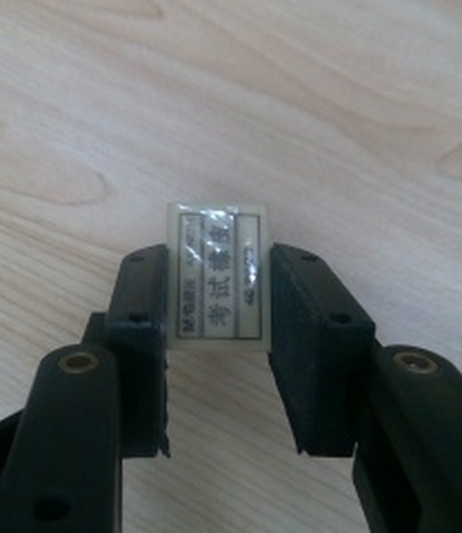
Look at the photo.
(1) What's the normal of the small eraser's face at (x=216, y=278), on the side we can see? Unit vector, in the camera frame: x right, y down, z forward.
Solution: [0.14, -0.24, -0.96]
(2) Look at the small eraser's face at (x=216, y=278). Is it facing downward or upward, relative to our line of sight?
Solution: Up.
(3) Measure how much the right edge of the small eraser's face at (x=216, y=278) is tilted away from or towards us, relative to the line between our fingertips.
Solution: 0°.
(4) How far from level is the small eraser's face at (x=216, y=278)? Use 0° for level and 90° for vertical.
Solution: 2°.
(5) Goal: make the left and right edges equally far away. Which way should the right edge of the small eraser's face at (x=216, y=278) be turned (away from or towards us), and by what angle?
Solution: Turn it 6° towards us.
